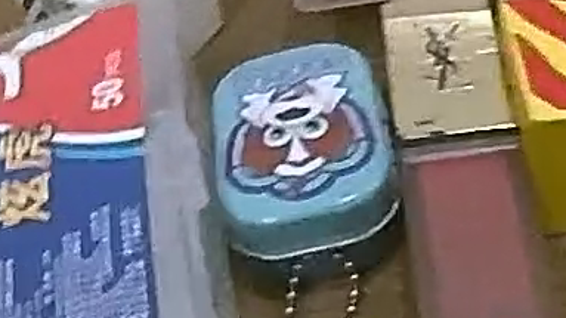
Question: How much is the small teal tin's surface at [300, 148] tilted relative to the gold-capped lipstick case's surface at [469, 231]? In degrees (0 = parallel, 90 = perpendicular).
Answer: 0°

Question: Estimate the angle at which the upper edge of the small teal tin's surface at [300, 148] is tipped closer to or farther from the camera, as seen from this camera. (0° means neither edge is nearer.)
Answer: farther by 40°

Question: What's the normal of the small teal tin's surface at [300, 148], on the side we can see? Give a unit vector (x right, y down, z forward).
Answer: x=-0.20, y=-0.62, z=-0.76

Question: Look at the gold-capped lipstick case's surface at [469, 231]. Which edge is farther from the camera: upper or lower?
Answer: upper

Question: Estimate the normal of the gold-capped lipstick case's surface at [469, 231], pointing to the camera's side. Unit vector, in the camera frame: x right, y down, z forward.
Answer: x=-0.20, y=-0.62, z=-0.76

